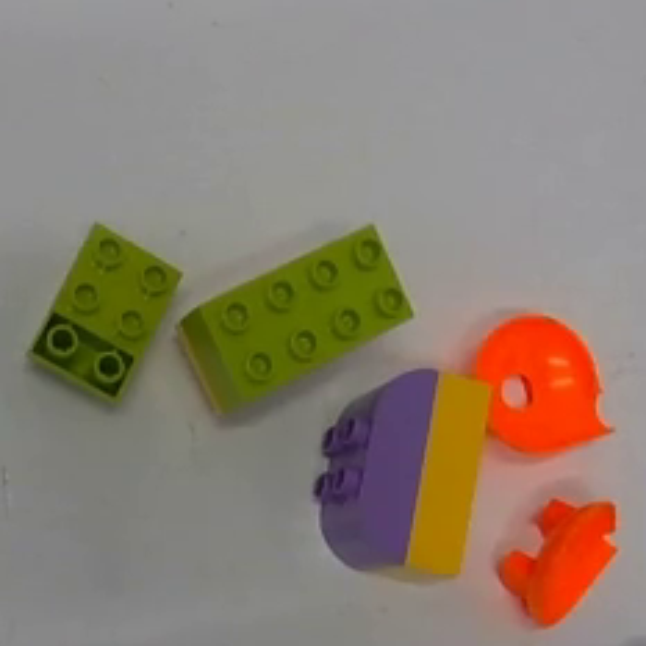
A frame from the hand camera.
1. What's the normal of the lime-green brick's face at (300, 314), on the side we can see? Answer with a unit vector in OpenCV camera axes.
[0.42, -0.22, -0.88]
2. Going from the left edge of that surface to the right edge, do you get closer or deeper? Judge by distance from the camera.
deeper
